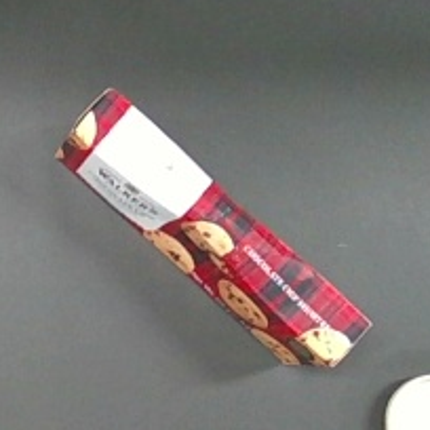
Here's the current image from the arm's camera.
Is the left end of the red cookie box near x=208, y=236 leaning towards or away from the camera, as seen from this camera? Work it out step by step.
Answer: Ends: left x=81, y=117; right x=341, y=360
Axis, right to left (right, down, forward): (-0.71, -0.69, -0.12)
Result: Towards.
